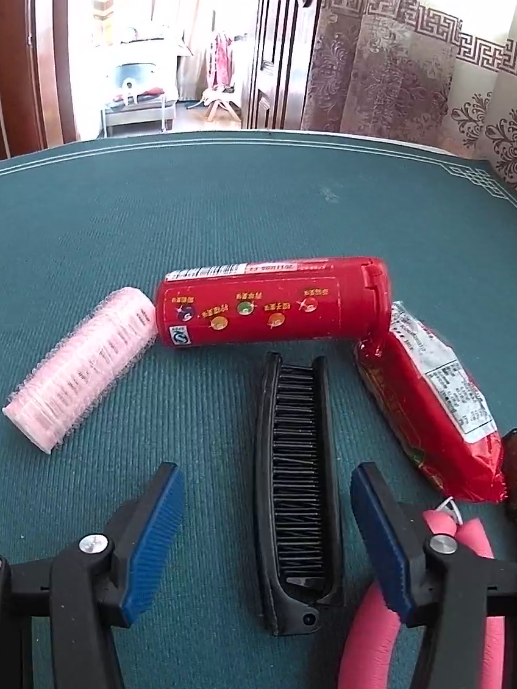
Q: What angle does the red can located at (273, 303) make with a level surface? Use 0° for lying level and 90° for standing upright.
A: 13°
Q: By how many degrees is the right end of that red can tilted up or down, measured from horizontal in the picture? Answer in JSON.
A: {"direction": "up", "degrees": 4}
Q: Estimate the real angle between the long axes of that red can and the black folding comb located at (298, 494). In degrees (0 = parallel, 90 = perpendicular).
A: 89°
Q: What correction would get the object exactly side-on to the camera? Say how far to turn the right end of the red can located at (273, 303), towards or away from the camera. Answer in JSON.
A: {"turn": "away", "degrees": 5}
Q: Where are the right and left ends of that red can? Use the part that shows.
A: (390, 297) and (156, 314)
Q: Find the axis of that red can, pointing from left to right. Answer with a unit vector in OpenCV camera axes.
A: x=0.99, y=-0.06, z=-0.13
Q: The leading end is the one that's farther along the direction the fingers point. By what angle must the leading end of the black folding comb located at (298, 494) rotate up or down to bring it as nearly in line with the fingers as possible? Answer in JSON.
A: {"turn": "down", "degrees": 39}
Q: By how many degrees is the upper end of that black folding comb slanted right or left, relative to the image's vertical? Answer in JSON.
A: {"direction": "left", "degrees": 2}
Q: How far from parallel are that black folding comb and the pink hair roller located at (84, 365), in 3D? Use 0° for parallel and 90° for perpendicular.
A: 26°
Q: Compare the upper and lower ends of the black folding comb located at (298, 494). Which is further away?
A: upper
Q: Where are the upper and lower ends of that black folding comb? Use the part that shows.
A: (292, 352) and (300, 634)
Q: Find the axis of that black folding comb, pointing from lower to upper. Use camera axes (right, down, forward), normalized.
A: x=0.02, y=-0.76, z=0.65
